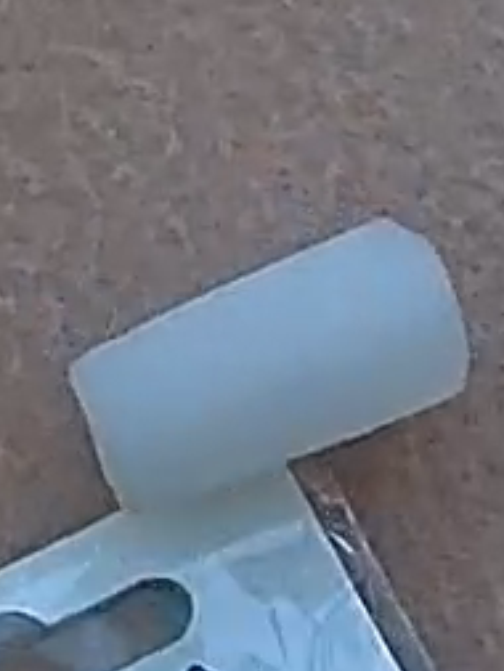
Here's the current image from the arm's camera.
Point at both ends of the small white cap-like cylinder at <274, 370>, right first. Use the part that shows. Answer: <453, 287> and <94, 451>
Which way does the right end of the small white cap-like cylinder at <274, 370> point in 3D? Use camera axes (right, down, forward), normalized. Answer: [0.91, -0.41, 0.01]
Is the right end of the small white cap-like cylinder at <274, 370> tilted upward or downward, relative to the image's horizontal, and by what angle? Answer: 25 degrees upward
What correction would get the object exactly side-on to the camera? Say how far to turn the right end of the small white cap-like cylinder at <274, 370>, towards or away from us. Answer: Turn it 1 degree towards us
